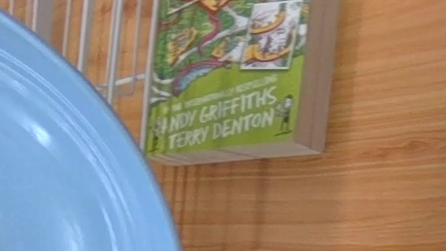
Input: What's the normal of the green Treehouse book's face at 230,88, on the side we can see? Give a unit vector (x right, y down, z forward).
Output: [-0.69, -0.29, -0.67]
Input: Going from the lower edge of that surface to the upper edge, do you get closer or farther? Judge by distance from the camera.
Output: farther
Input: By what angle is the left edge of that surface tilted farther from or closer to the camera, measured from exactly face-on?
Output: 46 degrees farther from the camera
